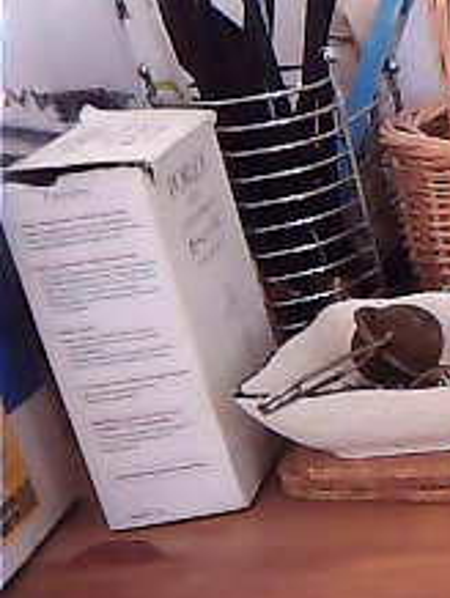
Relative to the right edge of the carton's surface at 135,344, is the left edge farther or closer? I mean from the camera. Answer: farther
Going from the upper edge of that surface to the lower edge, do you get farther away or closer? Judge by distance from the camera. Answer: farther away
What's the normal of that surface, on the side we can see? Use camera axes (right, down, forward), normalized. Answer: [-0.21, 0.43, -0.88]
